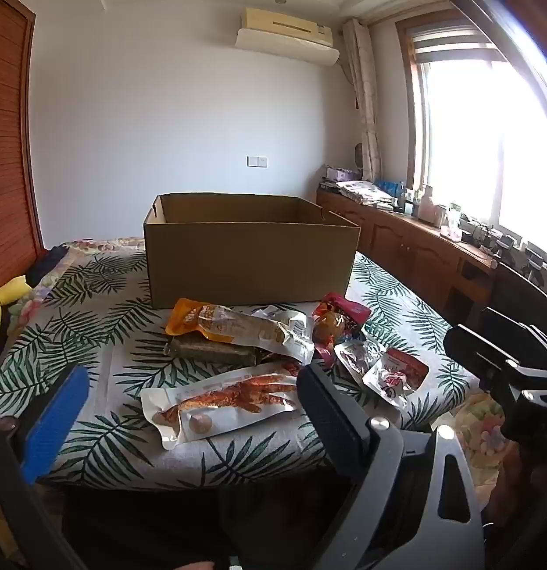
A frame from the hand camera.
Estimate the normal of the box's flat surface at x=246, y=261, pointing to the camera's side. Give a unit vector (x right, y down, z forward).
(0.31, 0.51, -0.81)
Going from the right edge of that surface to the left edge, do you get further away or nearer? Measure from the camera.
nearer
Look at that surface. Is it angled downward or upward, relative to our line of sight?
down
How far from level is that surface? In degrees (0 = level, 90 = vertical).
85°
